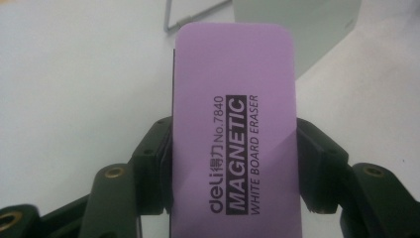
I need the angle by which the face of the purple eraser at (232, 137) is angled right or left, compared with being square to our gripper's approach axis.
2° right
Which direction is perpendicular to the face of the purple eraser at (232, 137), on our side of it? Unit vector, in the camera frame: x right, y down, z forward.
(0.04, -0.11, -0.99)
